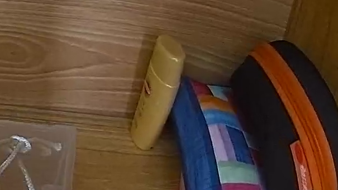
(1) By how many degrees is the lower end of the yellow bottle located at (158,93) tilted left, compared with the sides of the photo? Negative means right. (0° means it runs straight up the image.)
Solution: 18
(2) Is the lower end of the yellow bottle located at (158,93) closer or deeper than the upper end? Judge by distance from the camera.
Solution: deeper
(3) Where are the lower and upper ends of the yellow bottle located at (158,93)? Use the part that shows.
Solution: (138,148) and (174,37)
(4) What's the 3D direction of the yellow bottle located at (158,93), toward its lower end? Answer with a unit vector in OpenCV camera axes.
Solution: [-0.31, 0.79, 0.53]
